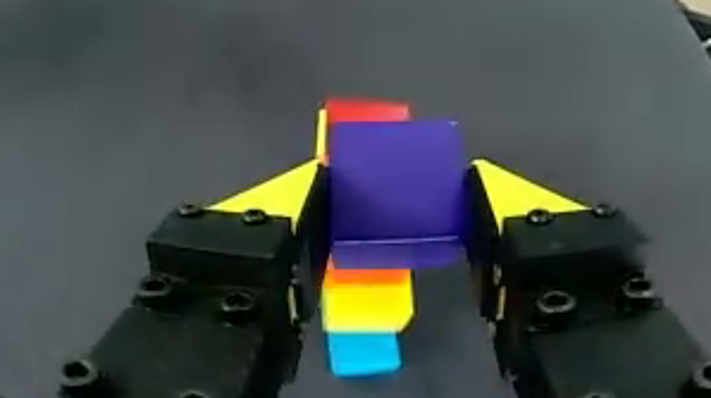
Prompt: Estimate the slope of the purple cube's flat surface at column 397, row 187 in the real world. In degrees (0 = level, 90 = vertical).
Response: 14°

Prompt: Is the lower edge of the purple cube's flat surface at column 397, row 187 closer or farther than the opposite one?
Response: closer

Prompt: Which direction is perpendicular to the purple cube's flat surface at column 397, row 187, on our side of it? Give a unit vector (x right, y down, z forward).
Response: [-0.07, -0.24, -0.97]

